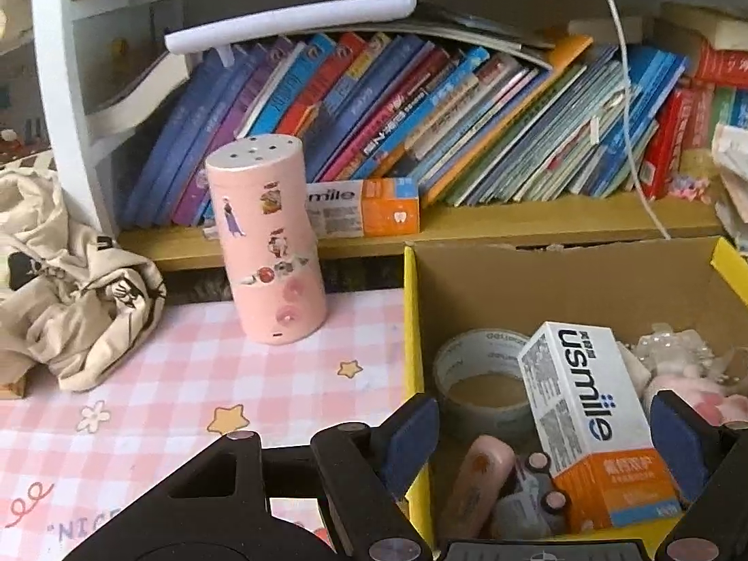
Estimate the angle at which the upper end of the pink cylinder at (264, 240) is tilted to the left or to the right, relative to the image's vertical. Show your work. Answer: Ends: upper (245, 138); lower (291, 342)
Result: to the left by 13 deg
